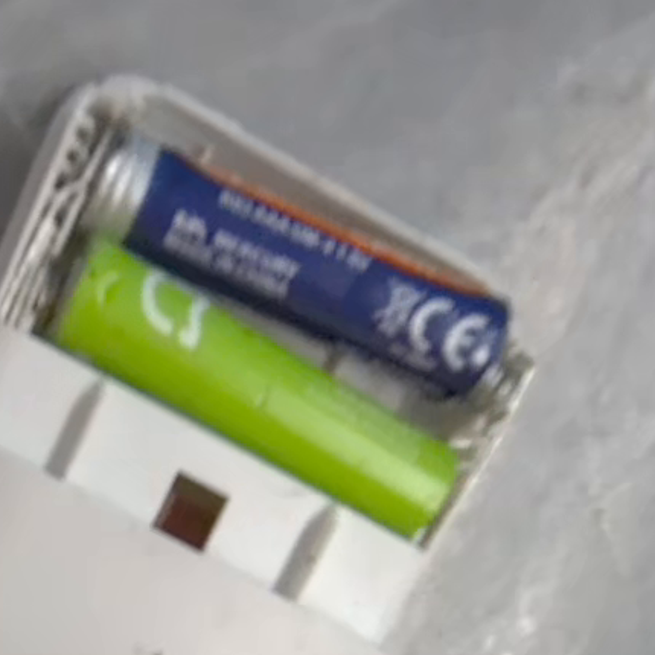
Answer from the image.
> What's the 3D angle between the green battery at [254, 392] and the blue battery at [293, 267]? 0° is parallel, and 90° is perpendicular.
8°
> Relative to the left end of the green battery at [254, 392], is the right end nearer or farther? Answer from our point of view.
farther
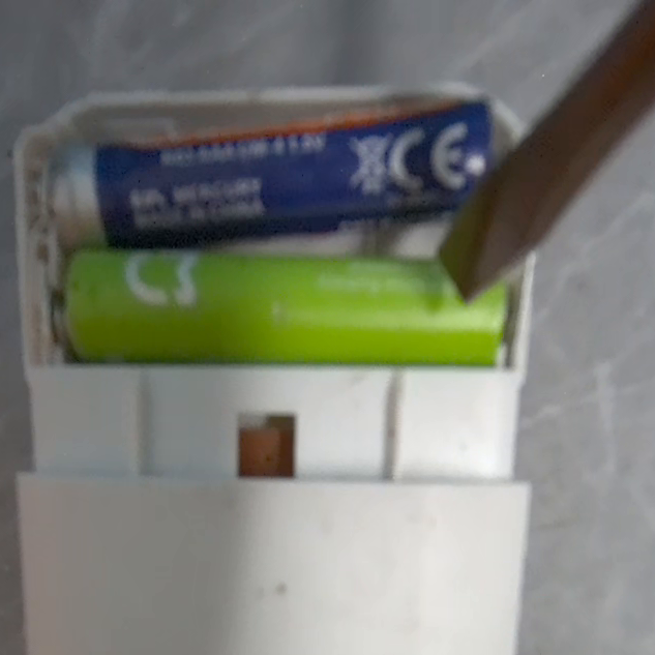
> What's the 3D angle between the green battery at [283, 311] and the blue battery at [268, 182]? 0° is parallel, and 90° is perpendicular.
7°
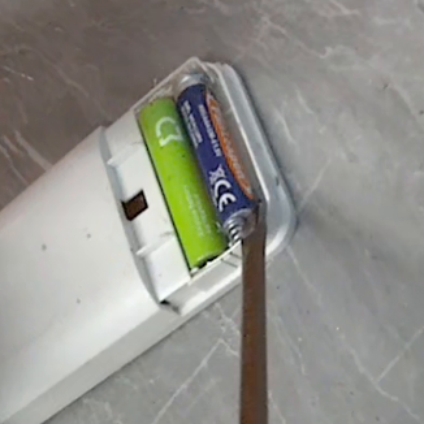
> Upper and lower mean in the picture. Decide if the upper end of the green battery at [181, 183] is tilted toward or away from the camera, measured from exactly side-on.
away from the camera
